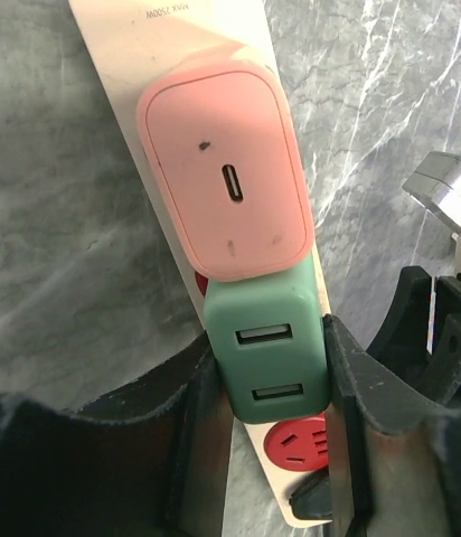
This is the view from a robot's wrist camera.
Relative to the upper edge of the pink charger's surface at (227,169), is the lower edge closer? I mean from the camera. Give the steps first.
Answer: Normal (right, down, forward): (-0.08, 0.39, -0.92)
Result: No
